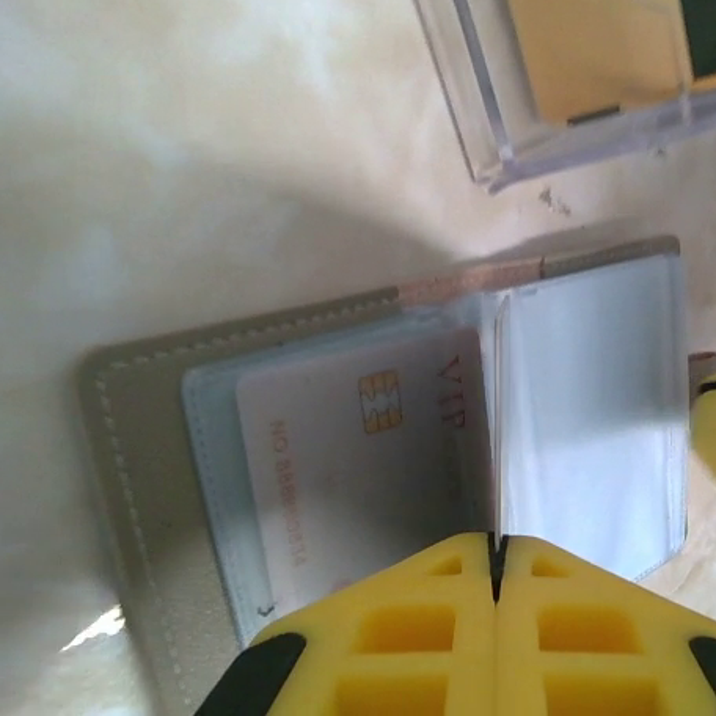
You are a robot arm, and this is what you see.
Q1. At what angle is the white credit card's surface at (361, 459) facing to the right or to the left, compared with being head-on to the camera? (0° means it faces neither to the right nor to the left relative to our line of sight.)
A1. 29° right

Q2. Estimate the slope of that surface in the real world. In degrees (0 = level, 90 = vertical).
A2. 5°

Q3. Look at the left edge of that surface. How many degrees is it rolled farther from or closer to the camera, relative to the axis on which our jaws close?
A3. 40° closer

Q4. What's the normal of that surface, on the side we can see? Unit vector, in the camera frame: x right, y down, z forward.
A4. [0.47, 0.07, -0.88]

